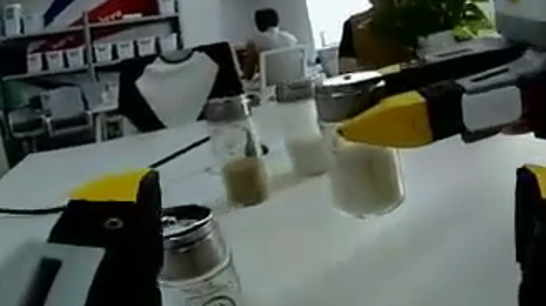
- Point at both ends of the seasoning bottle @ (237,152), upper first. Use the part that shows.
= (225,98) and (252,205)
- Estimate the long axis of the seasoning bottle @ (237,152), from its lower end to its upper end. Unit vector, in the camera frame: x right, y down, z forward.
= (-0.22, -0.95, -0.24)
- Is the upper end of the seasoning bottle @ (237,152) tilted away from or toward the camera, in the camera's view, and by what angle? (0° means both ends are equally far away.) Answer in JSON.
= {"direction": "toward", "degrees": 13}
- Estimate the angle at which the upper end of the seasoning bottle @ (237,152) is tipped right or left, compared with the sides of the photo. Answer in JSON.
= {"direction": "left", "degrees": 14}
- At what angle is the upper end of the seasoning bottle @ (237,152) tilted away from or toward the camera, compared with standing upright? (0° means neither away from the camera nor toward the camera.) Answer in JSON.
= {"direction": "away", "degrees": 1}
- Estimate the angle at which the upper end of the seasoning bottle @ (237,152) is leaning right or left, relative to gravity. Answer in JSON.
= {"direction": "right", "degrees": 1}
